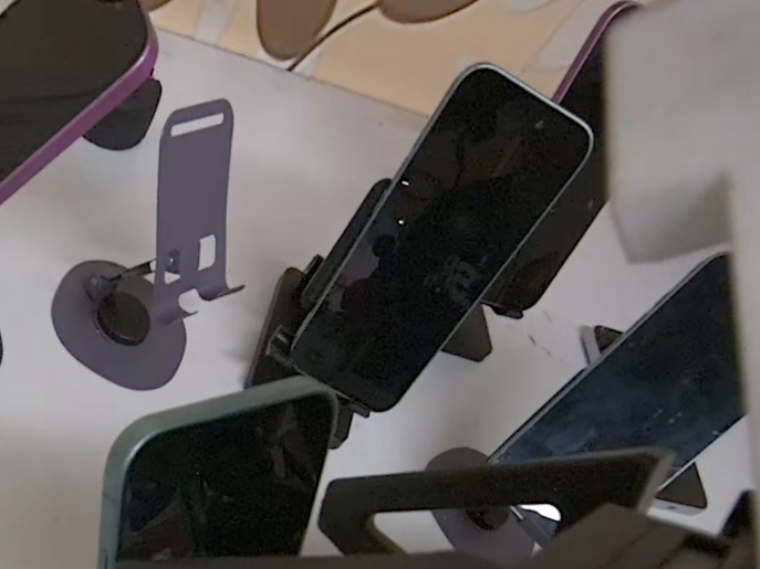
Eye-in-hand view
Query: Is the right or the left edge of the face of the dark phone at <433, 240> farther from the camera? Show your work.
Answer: Normal (right, down, forward): [0.09, 0.33, -0.94]
Result: the right edge
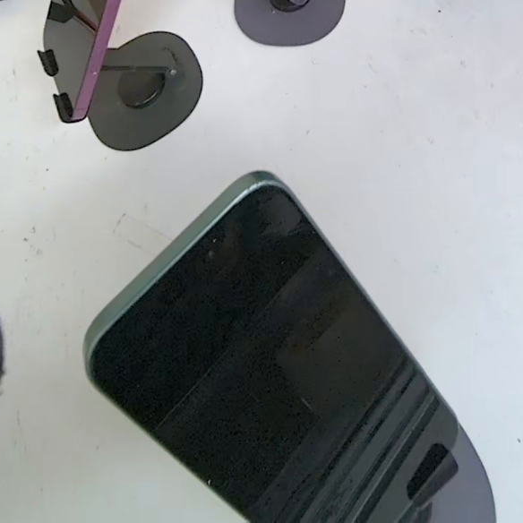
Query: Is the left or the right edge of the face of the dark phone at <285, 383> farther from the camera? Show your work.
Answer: Normal (right, down, forward): [0.42, 0.50, -0.76]
Result: the right edge
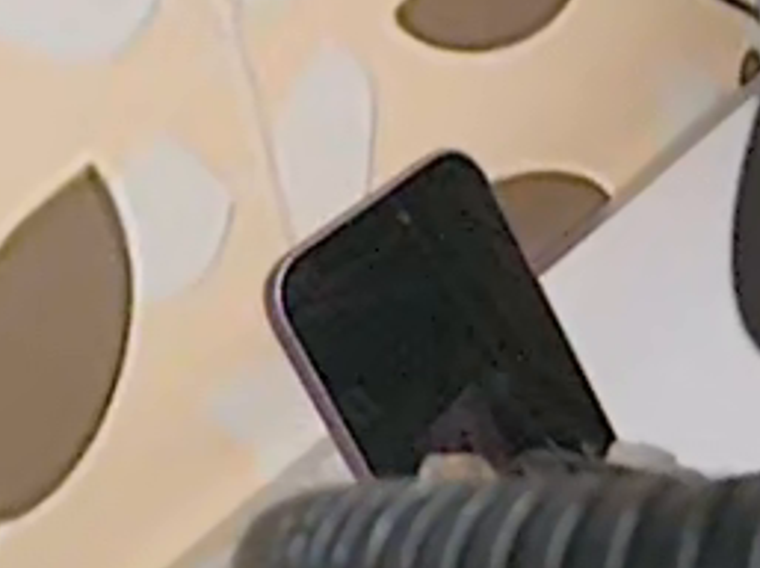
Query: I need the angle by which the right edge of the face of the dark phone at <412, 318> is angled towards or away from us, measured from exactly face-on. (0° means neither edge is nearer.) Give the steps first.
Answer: Normal (right, down, forward): [0.48, -0.16, -0.86]
Result: away from us by 30 deg
